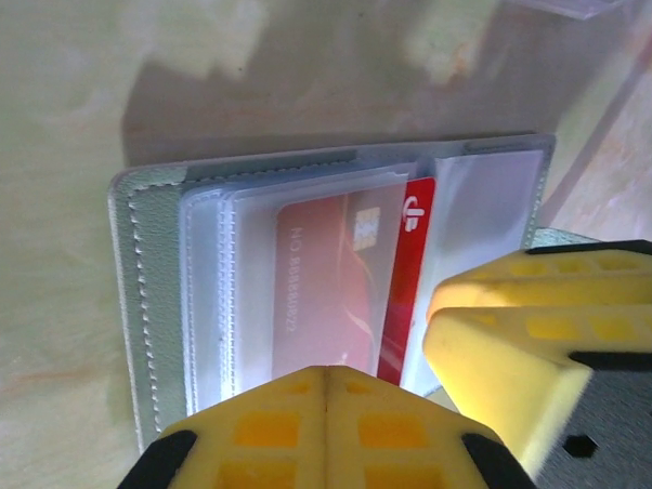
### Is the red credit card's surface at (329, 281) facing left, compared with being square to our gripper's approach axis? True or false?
false

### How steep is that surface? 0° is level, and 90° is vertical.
4 degrees

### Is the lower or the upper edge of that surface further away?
lower

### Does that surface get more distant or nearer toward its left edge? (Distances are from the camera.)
nearer

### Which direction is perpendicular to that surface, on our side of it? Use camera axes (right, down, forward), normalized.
(0.64, 0.33, -0.69)

